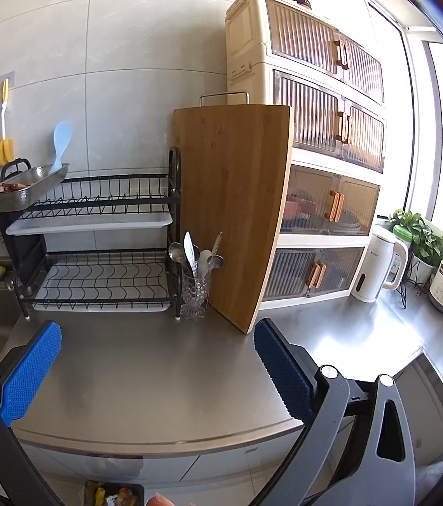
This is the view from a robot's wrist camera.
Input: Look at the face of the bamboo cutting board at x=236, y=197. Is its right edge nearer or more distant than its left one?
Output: nearer
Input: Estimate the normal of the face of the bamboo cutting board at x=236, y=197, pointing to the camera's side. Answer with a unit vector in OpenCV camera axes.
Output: [-0.71, 0.23, -0.66]
